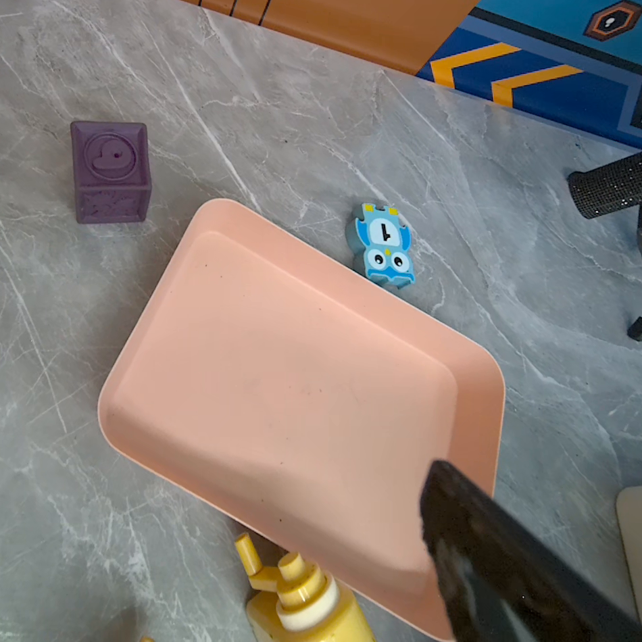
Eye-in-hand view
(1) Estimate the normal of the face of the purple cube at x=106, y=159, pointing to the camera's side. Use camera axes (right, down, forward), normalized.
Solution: x=0.41, y=-0.14, z=-0.90
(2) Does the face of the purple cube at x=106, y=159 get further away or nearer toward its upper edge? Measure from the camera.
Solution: further away
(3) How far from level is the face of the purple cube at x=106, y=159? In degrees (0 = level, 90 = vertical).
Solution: 7°
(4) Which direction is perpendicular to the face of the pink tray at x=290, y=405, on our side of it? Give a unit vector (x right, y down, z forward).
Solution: x=0.44, y=-0.24, z=-0.86
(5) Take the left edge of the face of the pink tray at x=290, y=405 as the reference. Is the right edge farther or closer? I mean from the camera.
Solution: farther
